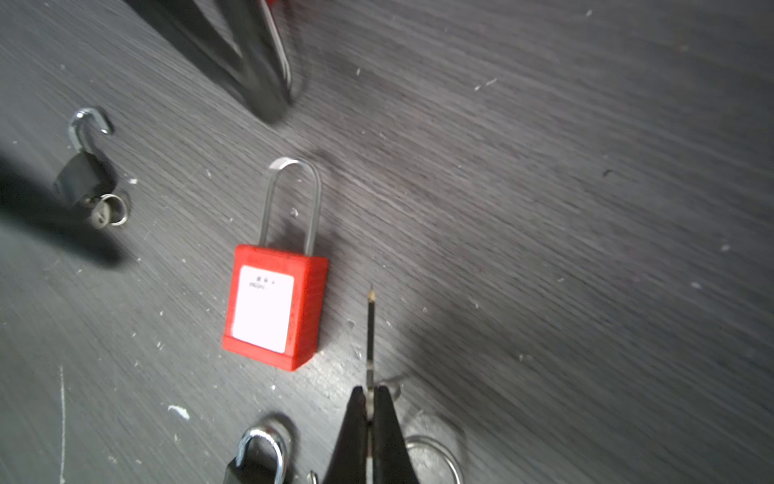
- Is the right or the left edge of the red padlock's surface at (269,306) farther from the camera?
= Left.
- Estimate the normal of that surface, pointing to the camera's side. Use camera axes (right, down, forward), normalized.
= x=-0.22, y=-0.05, z=-0.97
